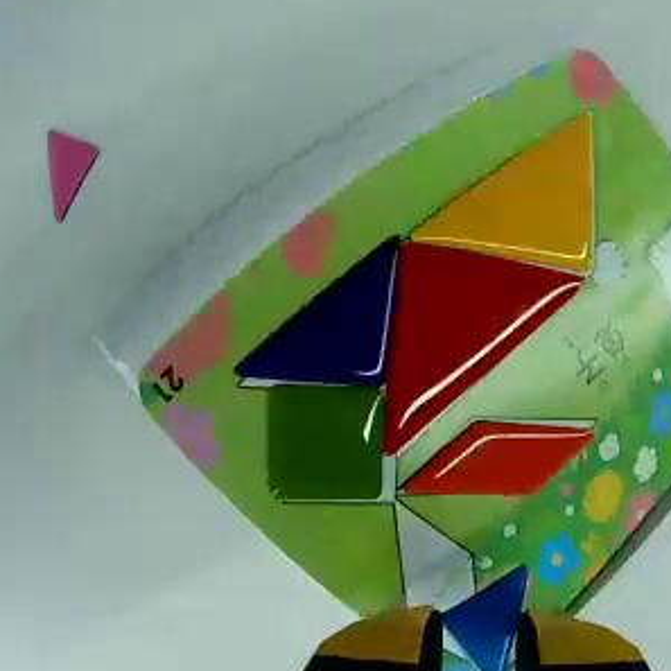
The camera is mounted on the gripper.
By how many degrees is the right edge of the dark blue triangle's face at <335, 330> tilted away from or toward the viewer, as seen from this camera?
5° away

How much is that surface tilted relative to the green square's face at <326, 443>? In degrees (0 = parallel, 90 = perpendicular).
1°

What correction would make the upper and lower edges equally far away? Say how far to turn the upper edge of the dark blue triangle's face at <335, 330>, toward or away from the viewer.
Turn it 1° toward the viewer

